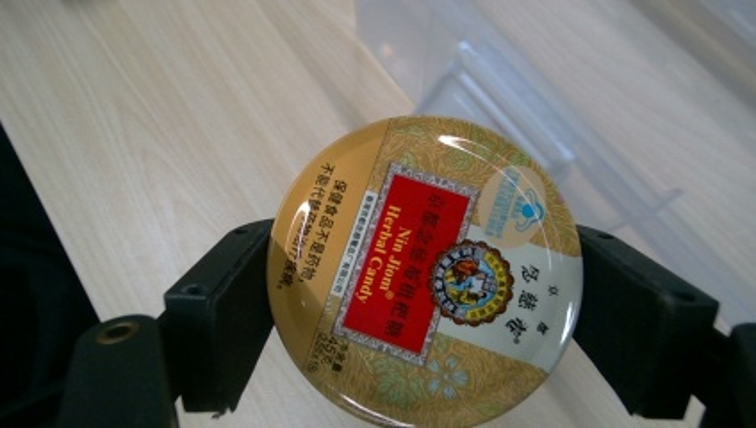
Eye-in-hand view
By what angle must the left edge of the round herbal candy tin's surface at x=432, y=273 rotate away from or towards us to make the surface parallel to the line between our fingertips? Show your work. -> Normal (right, down, forward): x=-0.06, y=-0.16, z=-0.99
Line between the fingertips: x=1.00, y=0.01, z=0.01
Result: Turn it towards us by 4°.
